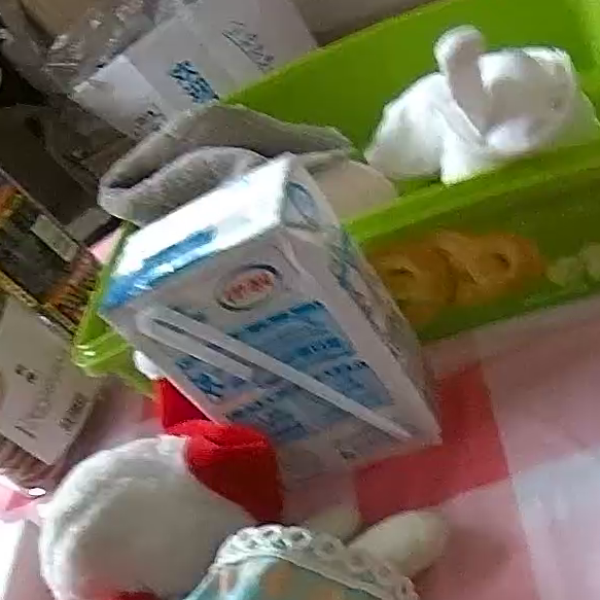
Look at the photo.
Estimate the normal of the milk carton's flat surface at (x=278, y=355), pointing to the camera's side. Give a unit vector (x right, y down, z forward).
(-0.02, 0.61, -0.79)
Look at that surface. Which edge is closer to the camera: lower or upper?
the upper edge
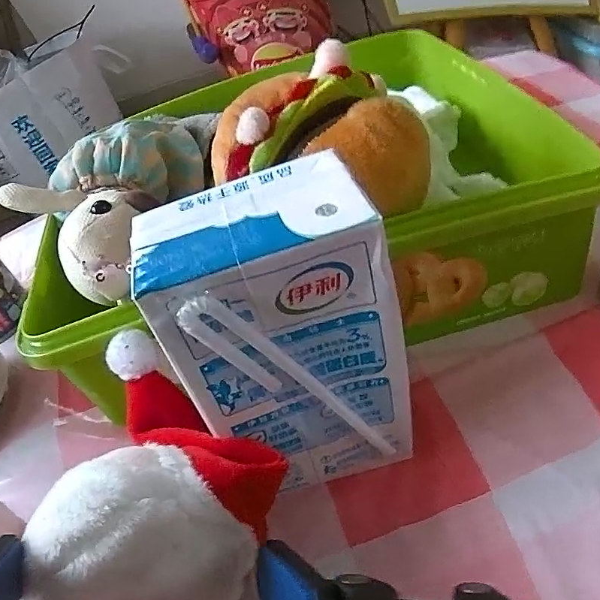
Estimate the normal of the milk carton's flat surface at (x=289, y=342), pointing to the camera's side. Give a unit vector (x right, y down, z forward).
(0.23, 0.60, -0.76)
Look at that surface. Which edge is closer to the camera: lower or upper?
the upper edge
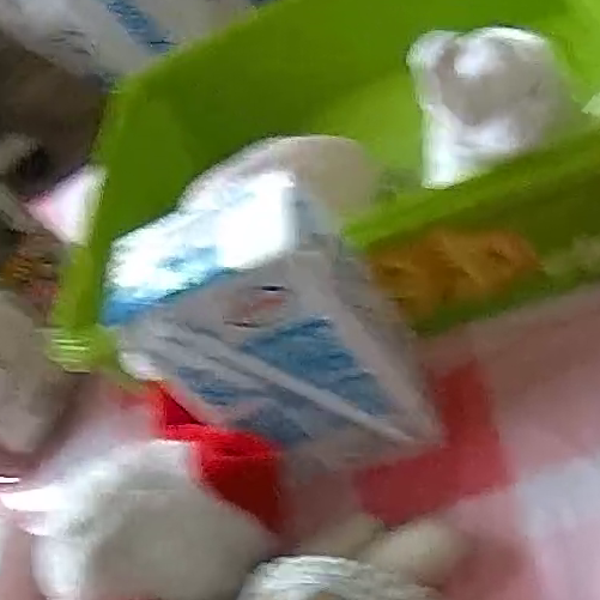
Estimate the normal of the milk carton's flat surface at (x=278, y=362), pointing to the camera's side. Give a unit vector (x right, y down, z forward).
(0.03, 0.68, -0.73)
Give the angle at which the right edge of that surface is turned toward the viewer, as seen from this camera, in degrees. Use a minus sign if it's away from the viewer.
-1
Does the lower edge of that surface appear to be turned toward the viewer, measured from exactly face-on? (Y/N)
N
